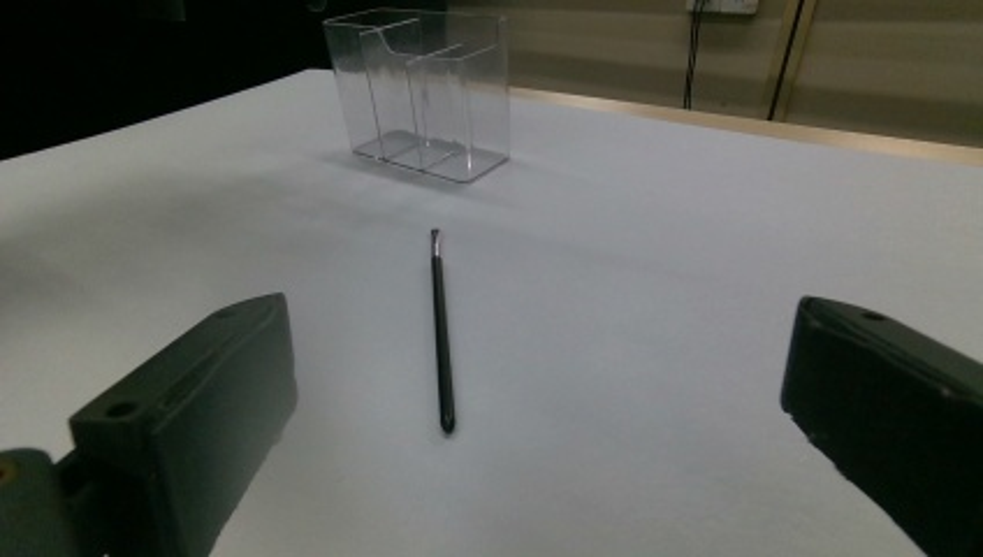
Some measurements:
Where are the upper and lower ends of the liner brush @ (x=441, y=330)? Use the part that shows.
(x=434, y=228) and (x=449, y=435)
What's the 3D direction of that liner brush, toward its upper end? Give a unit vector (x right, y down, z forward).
(-0.13, -0.58, 0.81)
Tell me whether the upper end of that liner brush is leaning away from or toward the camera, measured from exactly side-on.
Away from the camera
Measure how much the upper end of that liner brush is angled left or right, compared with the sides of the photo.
4 deg left
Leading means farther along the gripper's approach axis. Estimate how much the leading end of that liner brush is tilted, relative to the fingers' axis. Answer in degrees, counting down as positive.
-17
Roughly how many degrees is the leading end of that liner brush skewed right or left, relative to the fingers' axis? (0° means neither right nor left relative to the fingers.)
7 deg left
